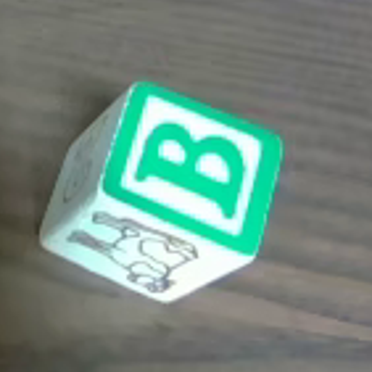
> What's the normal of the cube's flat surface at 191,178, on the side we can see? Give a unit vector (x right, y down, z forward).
[0.48, -0.38, -0.79]
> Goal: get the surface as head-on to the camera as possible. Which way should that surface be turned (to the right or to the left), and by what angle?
Turn it to the left by 31 degrees.
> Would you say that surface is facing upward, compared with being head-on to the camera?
Yes.
